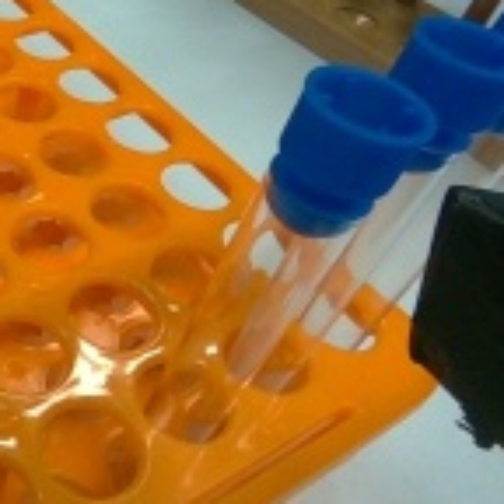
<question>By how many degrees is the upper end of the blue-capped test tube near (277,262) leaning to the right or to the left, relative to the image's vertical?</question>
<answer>right by 29°</answer>
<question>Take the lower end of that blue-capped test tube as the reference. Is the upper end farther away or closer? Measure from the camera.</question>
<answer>closer</answer>
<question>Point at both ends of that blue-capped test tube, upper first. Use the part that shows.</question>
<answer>(380,77) and (178,438)</answer>
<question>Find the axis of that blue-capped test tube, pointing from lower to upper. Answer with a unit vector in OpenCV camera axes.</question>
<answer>x=0.29, y=-0.59, z=-0.75</answer>
